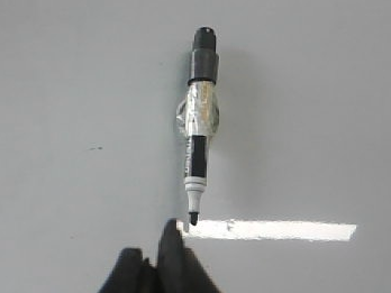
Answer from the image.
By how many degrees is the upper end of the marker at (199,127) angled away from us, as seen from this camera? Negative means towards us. 20
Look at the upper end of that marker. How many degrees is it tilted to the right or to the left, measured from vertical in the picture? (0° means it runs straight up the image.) 4 degrees right
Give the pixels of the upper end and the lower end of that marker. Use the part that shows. (207,27) and (192,224)
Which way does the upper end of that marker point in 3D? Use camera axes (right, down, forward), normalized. x=0.07, y=-0.95, z=0.30
